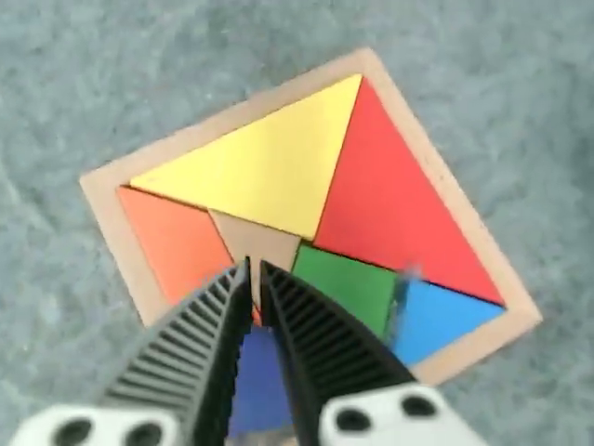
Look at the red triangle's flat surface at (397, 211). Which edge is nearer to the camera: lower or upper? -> lower
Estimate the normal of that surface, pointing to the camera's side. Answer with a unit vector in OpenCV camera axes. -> (0.04, -0.24, -0.97)
